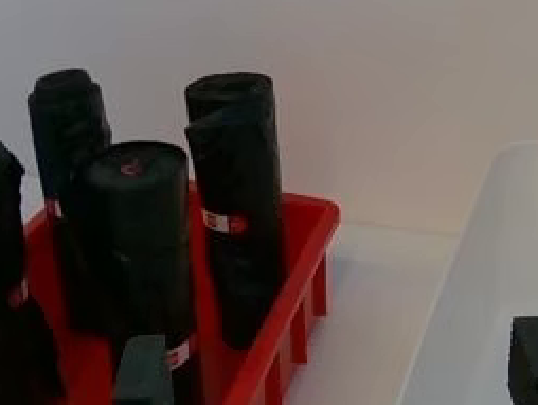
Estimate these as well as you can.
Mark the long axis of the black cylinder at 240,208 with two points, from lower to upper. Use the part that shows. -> 253,347 and 228,74
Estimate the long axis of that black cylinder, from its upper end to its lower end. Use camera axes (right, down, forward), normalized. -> [0.07, 0.87, 0.49]
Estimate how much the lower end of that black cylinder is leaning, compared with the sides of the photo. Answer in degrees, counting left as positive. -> -5
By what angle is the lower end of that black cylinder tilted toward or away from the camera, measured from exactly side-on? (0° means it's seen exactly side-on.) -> Away from the camera by 30°.
